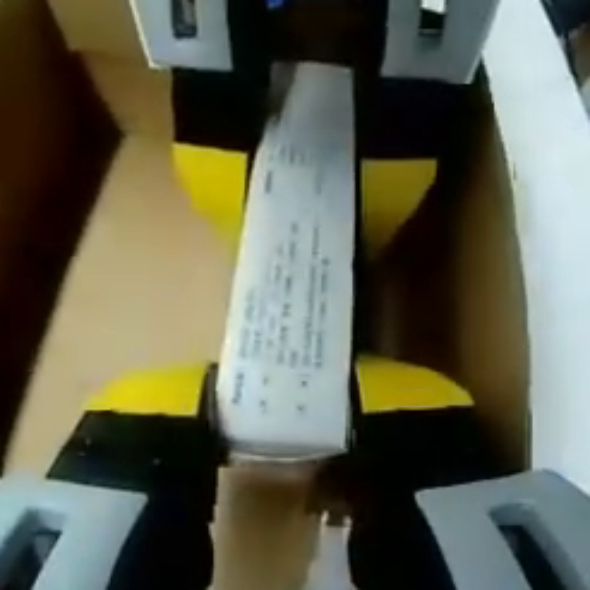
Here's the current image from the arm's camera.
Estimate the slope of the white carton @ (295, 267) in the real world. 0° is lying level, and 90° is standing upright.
6°
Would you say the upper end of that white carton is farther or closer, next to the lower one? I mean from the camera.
farther
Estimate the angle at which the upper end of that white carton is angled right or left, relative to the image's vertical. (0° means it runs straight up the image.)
right by 7°
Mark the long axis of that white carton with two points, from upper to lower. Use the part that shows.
(318, 65) and (269, 467)
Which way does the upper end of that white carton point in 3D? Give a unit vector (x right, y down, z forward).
(0.11, -0.94, 0.32)
